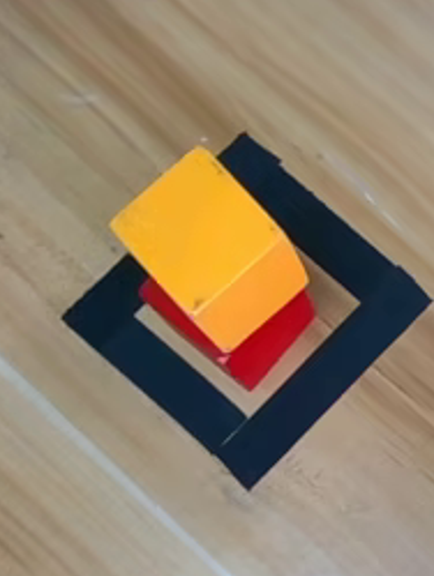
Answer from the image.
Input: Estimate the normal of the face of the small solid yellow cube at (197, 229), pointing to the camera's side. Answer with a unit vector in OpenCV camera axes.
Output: x=-0.23, y=-0.37, z=-0.90
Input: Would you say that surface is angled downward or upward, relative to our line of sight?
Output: Upward
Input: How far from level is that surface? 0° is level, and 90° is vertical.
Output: 2°
